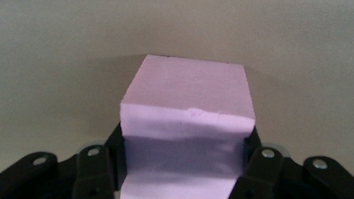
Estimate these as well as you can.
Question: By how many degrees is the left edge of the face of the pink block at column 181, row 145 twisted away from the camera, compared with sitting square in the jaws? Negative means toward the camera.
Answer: -1

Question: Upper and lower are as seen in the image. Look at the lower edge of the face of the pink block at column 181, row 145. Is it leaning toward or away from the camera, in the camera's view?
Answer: Away

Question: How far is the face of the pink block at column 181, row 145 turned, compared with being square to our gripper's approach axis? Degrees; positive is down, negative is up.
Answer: 12

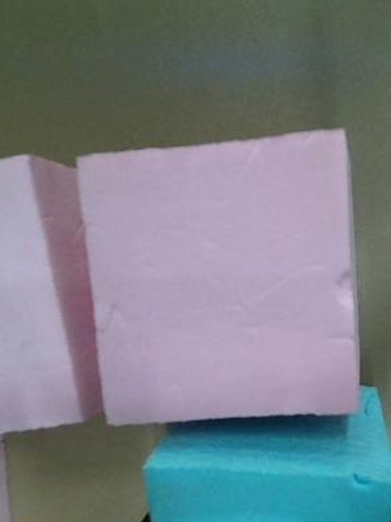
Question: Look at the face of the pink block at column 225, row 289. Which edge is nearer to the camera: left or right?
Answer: Right

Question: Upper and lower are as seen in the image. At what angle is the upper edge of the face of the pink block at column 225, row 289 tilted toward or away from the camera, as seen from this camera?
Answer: Toward by 5 degrees

